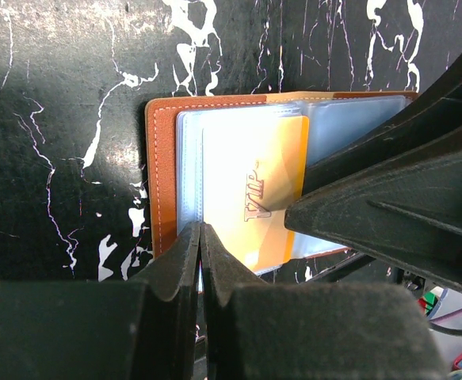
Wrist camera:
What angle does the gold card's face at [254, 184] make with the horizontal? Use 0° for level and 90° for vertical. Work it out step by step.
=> Normal (right, down, forward): x=0.41, y=0.34, z=-0.84
Up: x=0.58, y=0.28, z=-0.76
Result: 11 deg
